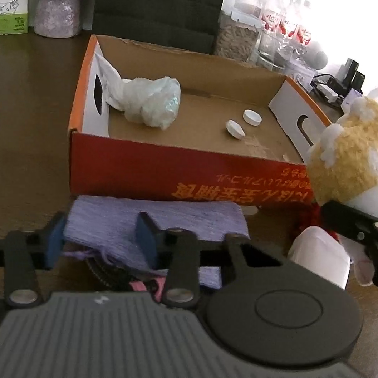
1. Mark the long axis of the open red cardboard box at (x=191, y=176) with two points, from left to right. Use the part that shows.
(x=66, y=163) and (x=314, y=187)
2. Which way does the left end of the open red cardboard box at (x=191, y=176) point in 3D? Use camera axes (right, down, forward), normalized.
x=-0.93, y=-0.08, z=-0.36
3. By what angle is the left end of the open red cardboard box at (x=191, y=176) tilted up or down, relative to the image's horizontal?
Up by 5°.
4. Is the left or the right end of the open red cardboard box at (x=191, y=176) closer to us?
Left.
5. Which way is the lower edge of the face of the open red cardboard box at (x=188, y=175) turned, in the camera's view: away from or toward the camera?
Away.
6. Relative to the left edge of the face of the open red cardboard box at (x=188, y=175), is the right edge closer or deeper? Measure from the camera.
Deeper.
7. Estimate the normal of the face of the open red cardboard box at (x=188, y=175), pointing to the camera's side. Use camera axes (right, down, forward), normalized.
x=0.16, y=0.79, z=-0.59
